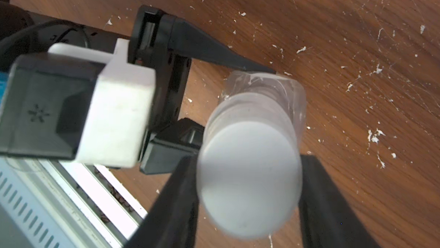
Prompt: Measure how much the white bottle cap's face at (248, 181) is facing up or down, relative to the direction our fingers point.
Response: up by 30°

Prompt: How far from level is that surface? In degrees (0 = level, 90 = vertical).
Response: 9°

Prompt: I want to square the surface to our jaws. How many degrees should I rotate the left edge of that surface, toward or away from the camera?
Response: turn it toward the camera by 1°

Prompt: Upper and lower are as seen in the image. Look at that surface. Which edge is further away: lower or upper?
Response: lower

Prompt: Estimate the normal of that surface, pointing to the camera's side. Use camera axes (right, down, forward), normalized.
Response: [-0.10, 0.27, -0.96]

